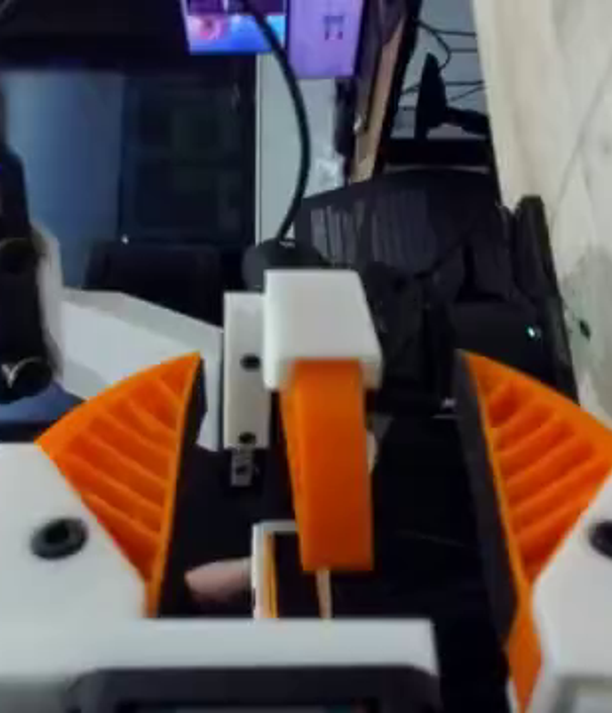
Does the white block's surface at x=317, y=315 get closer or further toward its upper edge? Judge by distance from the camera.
Further

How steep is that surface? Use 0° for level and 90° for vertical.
90°

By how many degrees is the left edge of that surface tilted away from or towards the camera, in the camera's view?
Towards the camera by 3°

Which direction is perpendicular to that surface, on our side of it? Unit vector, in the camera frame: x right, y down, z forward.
(0.02, -0.81, -0.59)

